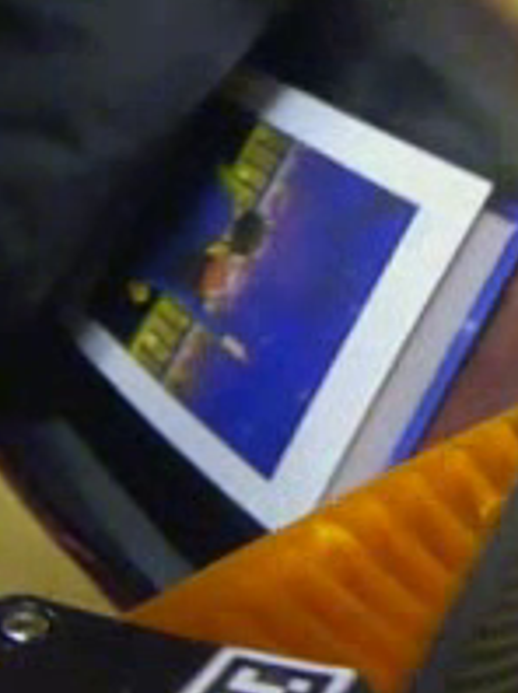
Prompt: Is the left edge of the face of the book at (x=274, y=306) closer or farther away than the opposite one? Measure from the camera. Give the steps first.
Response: Normal (right, down, forward): (-0.69, -0.12, -0.72)
Result: farther away

